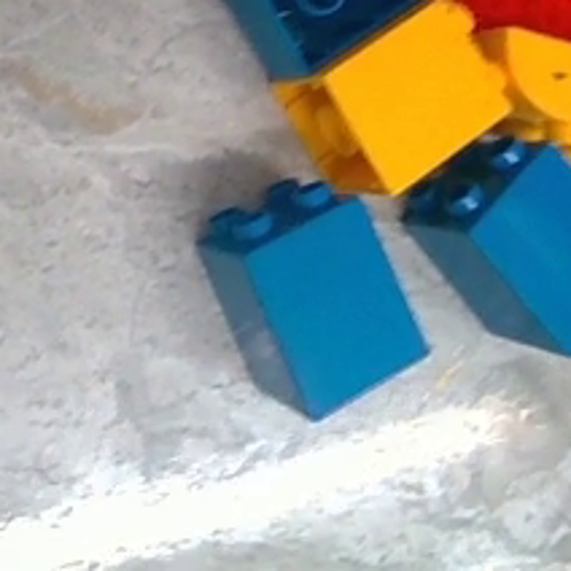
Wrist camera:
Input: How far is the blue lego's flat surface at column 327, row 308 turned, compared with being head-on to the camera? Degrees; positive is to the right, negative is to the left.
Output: 24
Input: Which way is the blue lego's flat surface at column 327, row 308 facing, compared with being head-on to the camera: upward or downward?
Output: Down
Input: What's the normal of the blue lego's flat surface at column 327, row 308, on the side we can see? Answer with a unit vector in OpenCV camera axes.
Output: x=0.37, y=0.12, z=-0.92
